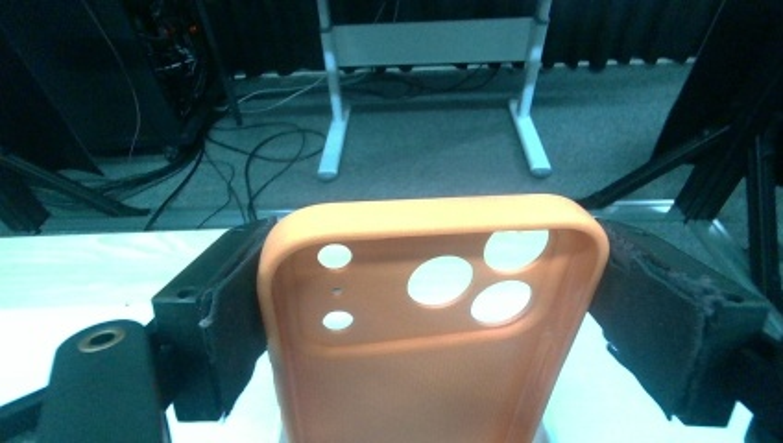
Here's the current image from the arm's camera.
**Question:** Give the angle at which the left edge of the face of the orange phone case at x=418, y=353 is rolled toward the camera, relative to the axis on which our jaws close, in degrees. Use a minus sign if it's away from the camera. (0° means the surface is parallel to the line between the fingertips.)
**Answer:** 8

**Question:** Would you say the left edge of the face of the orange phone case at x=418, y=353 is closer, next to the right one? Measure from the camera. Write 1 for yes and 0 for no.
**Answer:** 1

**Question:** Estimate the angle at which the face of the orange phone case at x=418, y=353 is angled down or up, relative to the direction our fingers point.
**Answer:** down by 13 degrees

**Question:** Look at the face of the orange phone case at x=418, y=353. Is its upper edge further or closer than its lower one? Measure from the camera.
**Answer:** closer

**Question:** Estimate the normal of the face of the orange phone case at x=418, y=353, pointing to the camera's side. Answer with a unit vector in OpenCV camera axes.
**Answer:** [0.14, 0.51, -0.85]

